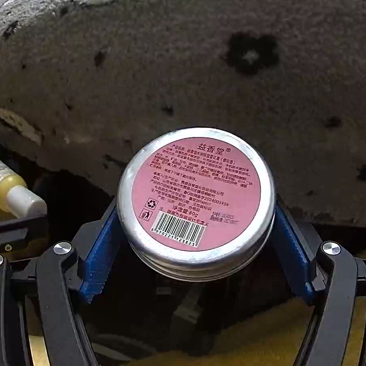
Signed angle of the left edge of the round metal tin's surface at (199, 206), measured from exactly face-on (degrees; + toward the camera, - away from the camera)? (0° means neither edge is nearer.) -5
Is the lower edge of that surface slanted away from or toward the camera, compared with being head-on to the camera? toward
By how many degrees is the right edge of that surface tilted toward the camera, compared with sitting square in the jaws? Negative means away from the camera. 6
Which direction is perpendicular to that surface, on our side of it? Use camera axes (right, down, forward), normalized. [-0.13, -0.48, -0.87]
